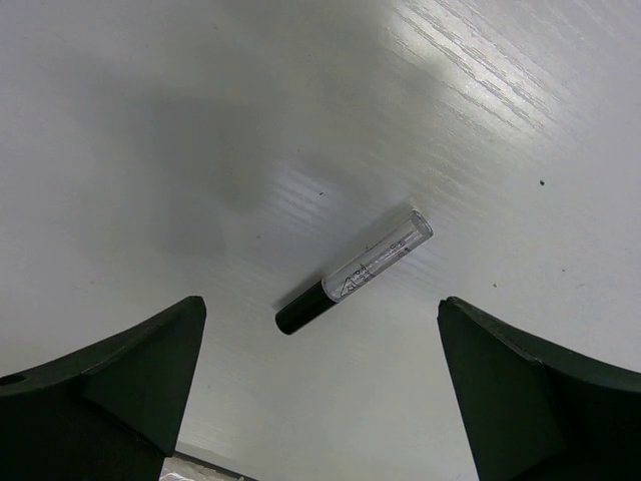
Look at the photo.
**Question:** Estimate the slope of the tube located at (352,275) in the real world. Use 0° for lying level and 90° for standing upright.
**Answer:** 1 degree.

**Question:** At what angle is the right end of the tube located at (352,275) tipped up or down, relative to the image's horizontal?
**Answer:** 35 degrees up.

